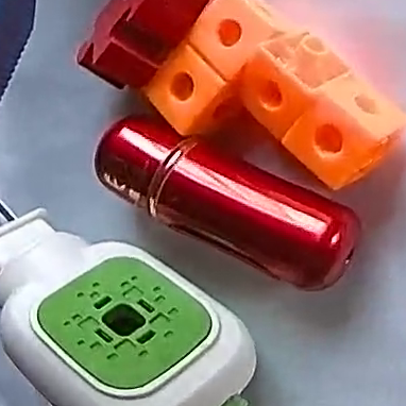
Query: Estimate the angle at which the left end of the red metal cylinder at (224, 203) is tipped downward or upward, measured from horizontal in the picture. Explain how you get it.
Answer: Ends: left (102, 136); right (351, 260)
Result: Up by 27°
